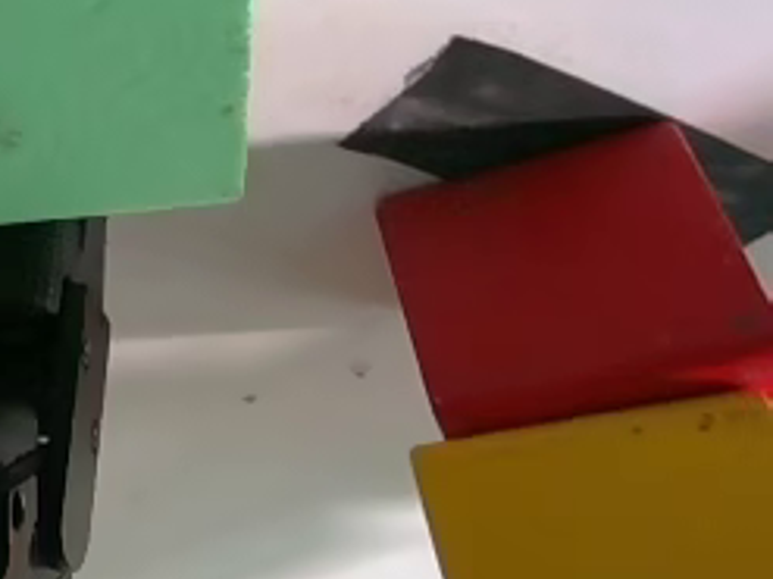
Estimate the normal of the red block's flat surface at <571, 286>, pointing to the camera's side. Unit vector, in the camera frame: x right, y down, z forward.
(-0.26, -0.52, -0.81)
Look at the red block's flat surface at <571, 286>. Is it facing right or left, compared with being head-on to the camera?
left
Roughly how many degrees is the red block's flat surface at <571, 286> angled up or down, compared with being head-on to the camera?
32 degrees up
